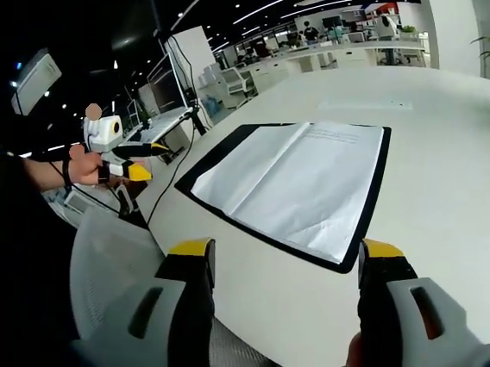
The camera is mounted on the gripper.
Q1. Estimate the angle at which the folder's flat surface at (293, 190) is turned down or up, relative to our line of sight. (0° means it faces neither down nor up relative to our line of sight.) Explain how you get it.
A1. Normal (right, down, forward): (-0.43, -0.72, -0.55)
Result: up by 46 deg

